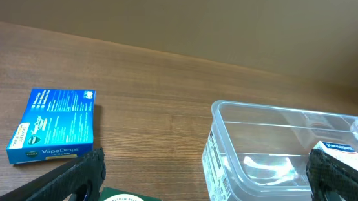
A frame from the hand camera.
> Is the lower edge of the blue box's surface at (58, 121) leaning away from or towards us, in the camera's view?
towards
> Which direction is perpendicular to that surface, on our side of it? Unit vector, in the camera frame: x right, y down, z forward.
x=0.20, y=-0.77, z=-0.61
